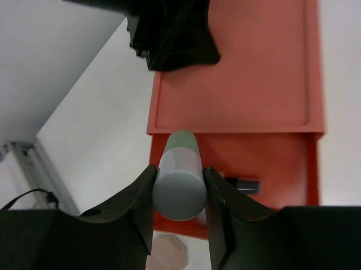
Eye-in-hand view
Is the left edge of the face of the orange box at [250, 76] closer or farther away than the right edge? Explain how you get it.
Normal (right, down, forward): x=-0.40, y=-0.26, z=-0.88
Result: Farther away
